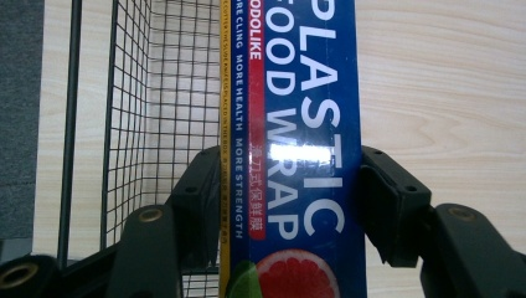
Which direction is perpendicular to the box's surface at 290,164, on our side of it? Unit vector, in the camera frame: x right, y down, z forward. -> (0.20, -0.14, -0.97)
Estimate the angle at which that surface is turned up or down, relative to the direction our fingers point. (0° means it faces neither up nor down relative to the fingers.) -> 26 deg up.
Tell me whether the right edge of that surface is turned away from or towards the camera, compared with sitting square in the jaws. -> Away.
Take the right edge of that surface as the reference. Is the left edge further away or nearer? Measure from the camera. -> Nearer.
